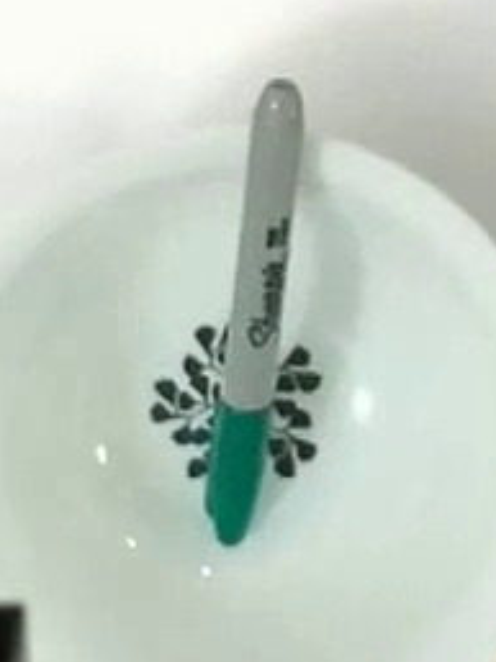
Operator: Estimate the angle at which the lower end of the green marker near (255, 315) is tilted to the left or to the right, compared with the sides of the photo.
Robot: left by 7 degrees
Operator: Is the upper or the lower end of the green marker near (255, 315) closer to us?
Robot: upper
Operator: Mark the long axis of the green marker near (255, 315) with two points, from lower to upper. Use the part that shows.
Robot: (227, 545) and (284, 80)
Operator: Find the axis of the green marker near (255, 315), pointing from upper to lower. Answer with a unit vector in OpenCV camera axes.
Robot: (-0.09, 0.74, 0.67)
